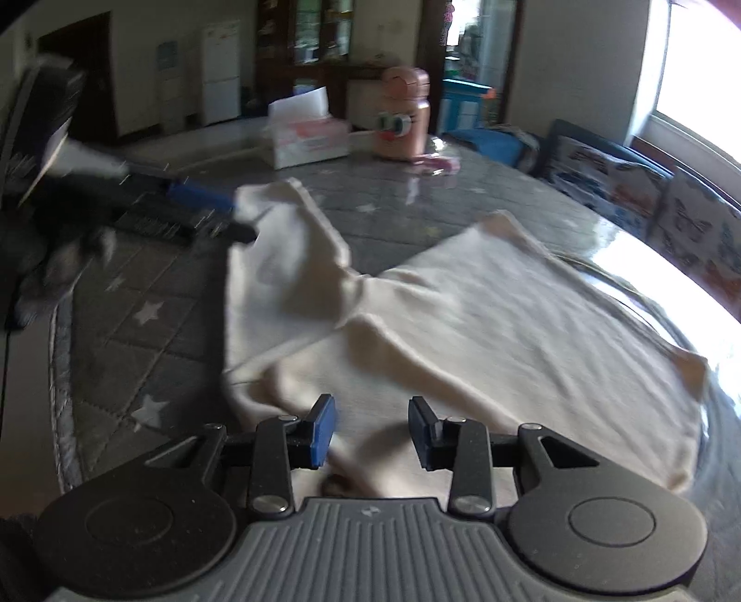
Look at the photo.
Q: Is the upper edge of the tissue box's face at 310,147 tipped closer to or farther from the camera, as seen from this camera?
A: closer
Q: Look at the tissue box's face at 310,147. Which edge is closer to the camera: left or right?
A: left
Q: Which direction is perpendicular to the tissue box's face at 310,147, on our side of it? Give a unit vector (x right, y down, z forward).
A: x=0.60, y=0.52, z=-0.61
